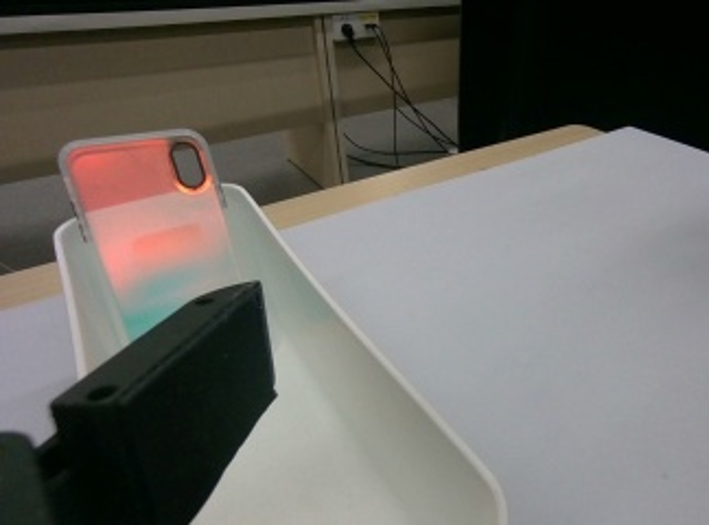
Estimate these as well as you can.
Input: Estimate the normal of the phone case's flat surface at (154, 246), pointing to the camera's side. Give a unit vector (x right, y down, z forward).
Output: x=0.42, y=0.36, z=-0.83
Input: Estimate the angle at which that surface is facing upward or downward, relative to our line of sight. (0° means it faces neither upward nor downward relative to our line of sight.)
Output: 20° downward.
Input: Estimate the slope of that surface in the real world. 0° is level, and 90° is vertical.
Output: 83°.
